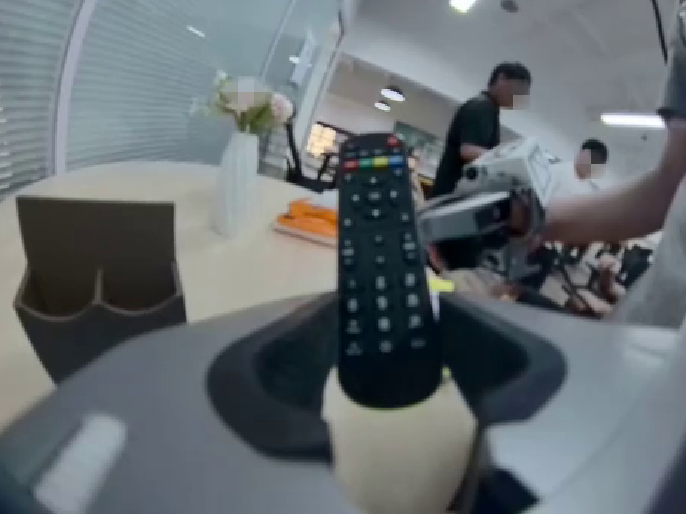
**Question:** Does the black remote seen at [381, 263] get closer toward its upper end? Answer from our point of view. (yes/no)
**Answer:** No.

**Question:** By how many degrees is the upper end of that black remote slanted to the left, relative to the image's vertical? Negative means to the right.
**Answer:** 5

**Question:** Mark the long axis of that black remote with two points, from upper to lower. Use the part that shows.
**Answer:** [372, 134] and [394, 407]

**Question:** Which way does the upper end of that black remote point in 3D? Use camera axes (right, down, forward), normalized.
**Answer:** (0.00, -0.96, 0.27)

